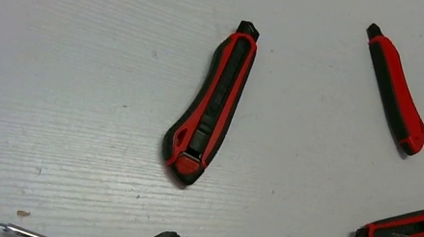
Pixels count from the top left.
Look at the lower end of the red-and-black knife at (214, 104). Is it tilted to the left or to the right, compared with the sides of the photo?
To the left.
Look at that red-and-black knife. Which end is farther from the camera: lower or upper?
The upper end.
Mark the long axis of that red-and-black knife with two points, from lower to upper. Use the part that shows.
(176, 180) and (254, 25)
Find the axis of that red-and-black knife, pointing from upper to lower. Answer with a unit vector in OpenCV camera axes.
x=-0.41, y=0.80, z=-0.45
